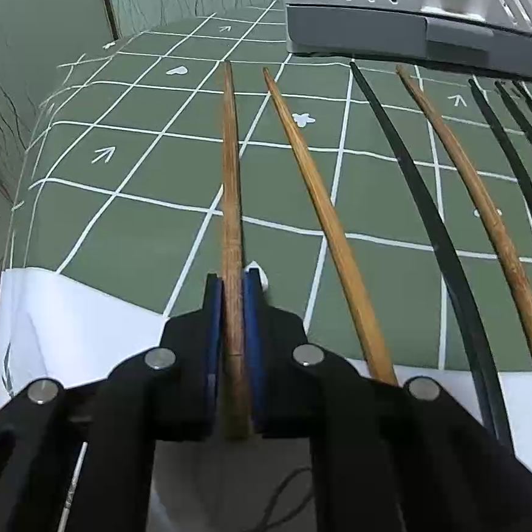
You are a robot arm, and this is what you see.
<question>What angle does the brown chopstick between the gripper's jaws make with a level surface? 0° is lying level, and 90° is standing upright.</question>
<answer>2 degrees.</answer>
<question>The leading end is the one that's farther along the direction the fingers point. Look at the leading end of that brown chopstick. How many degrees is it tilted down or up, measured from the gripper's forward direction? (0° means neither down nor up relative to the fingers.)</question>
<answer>27 degrees up.</answer>
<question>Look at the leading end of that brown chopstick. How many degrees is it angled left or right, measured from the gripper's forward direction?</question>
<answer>0 degrees.</answer>
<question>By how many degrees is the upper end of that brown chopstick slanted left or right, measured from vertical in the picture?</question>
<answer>1 degree left.</answer>
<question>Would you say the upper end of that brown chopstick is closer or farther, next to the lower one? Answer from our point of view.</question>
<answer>Farther.</answer>
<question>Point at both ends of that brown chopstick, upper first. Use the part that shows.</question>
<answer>(228,60) and (235,439)</answer>
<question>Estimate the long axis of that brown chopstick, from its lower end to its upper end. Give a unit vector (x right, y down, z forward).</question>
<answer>(-0.08, -0.80, 0.60)</answer>
